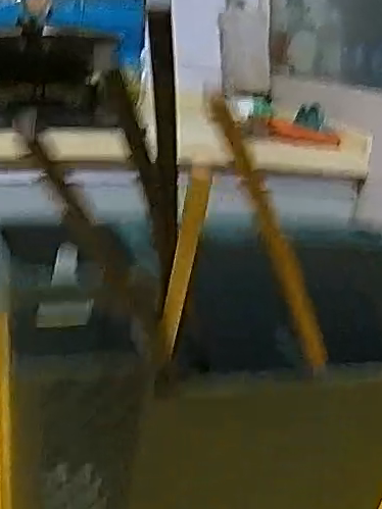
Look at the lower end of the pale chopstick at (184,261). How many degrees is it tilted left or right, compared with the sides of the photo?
left by 12 deg
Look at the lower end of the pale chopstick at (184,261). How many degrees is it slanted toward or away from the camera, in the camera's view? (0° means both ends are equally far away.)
away from the camera by 38 deg
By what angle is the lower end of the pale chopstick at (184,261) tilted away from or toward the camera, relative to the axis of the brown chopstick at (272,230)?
toward the camera by 5 deg
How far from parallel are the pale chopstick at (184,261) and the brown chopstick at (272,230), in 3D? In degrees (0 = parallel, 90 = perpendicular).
32 deg
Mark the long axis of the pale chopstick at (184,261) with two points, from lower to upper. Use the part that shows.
(163,357) and (202,166)
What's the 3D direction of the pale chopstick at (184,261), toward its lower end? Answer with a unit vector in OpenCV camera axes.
(-0.18, 0.79, 0.59)
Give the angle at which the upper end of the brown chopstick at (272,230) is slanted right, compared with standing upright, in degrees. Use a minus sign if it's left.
-24
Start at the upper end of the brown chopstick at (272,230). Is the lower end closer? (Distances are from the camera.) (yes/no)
no
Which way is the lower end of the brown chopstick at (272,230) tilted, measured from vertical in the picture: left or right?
right
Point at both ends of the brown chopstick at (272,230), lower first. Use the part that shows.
(321,372) and (211,93)
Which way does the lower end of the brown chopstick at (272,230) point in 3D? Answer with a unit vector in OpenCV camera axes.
(0.35, 0.66, 0.66)
